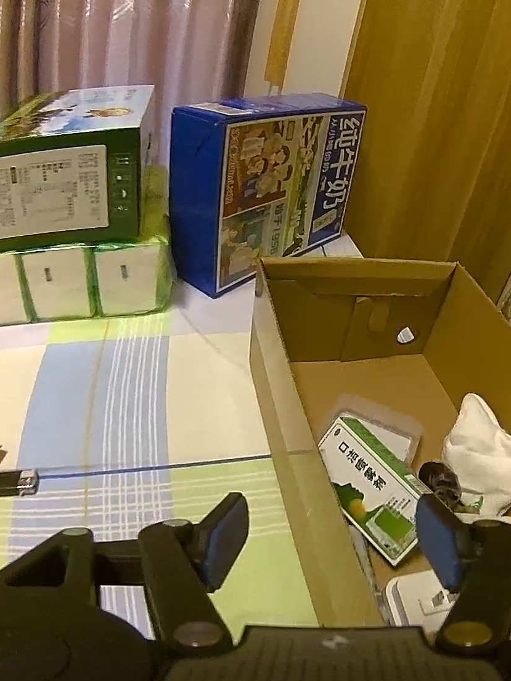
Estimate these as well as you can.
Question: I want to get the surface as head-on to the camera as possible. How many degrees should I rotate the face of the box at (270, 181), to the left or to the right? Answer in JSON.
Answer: {"turn": "left", "degrees": 50}

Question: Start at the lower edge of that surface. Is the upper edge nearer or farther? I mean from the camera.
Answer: nearer

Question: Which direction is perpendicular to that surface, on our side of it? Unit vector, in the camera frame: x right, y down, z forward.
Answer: [0.73, 0.46, -0.50]

